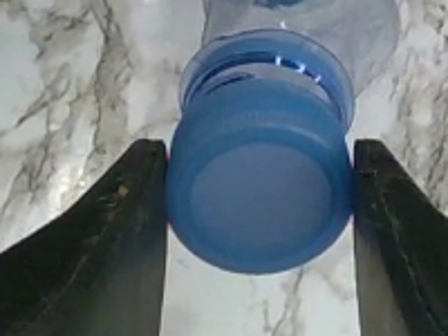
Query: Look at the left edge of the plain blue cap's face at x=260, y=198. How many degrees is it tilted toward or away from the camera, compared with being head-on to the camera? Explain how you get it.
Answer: Normal (right, down, forward): x=0.00, y=0.47, z=-0.88
Result: Toward by 2 degrees.
